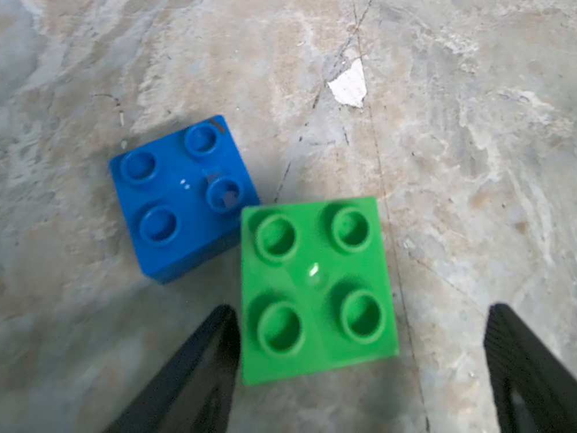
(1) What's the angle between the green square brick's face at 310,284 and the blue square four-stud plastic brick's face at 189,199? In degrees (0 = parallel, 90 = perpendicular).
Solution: 3°.
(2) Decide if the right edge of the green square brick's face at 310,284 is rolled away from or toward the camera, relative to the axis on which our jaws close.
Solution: Away from the camera.
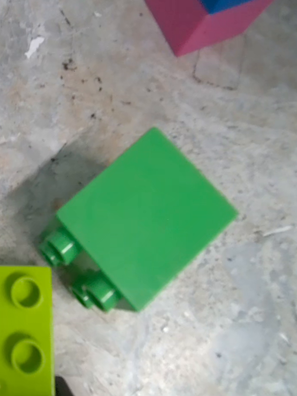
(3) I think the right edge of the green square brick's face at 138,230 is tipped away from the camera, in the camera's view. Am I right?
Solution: Yes.
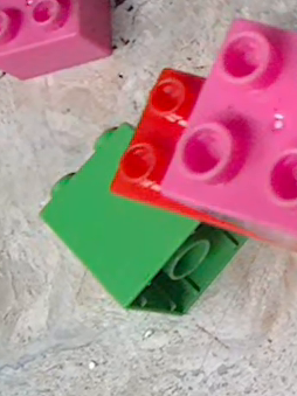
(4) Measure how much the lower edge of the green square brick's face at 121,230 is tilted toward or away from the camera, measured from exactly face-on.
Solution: Toward the camera by 13°.
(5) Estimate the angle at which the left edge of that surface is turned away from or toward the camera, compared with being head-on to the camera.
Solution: Away from the camera by 28°.
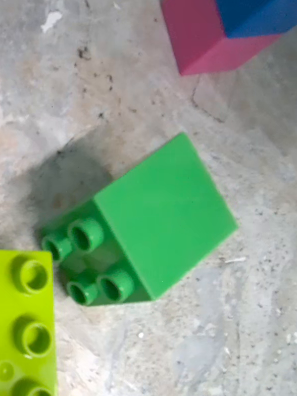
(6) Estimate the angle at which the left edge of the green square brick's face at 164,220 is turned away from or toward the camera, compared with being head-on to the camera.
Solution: Toward the camera by 43°.
